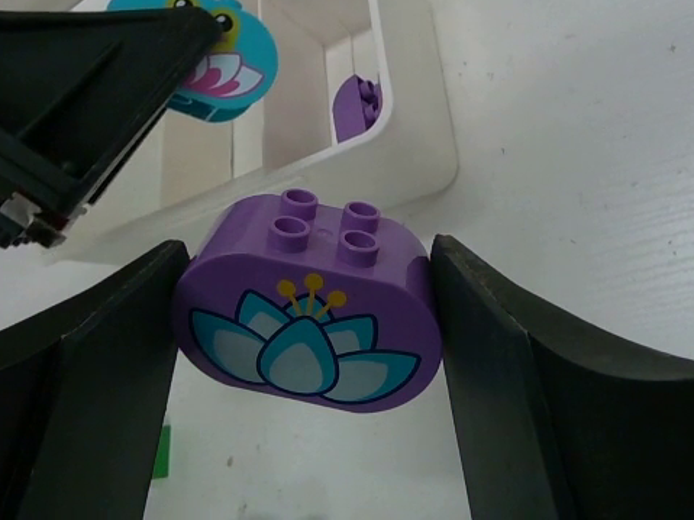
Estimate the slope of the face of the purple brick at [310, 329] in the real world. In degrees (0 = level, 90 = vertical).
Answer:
55 deg
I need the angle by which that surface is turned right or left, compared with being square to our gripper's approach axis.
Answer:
Left by 6 deg
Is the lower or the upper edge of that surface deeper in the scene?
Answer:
The lower edge
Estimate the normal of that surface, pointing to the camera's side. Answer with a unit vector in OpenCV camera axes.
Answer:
(-0.07, 0.60, -0.79)
